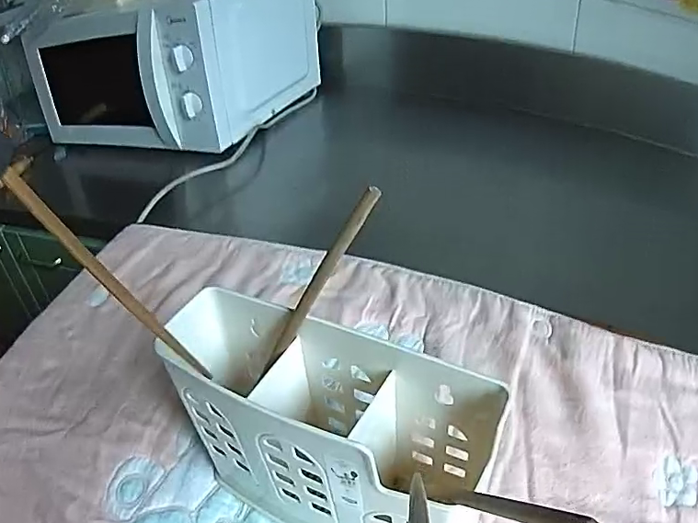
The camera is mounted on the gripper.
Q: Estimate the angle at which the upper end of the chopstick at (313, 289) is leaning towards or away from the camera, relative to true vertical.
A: 1° away
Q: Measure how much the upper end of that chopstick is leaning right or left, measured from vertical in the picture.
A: 31° right
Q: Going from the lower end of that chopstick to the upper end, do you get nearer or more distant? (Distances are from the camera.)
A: nearer
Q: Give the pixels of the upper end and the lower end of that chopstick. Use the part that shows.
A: (377, 187) and (253, 393)
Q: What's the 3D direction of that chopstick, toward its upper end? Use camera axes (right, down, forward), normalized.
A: x=0.48, y=-0.76, z=-0.44
